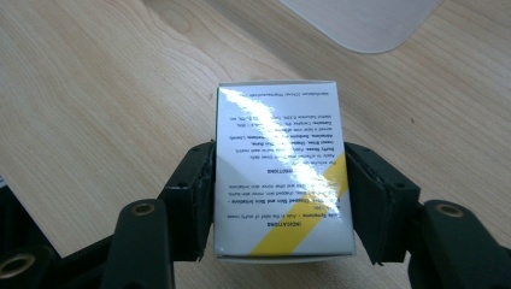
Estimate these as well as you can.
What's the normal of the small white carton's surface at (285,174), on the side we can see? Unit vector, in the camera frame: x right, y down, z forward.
[-0.03, -0.29, -0.96]
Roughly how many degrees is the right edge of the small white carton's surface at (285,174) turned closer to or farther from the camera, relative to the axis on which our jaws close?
closer to the camera by 2 degrees
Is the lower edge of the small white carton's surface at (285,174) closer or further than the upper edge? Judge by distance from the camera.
closer
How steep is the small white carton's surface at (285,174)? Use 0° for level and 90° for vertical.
1 degree
